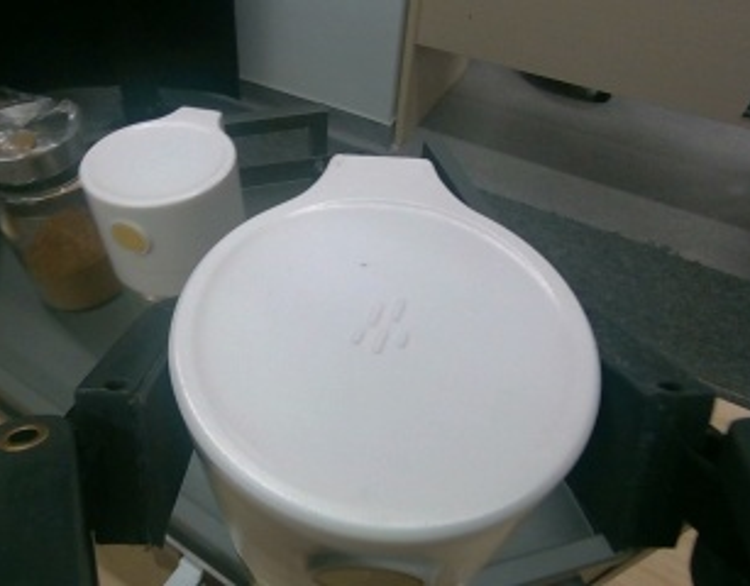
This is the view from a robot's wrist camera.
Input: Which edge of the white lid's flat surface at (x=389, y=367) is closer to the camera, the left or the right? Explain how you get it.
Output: Normal (right, down, forward): (0.10, -0.64, -0.76)
Result: The left edge
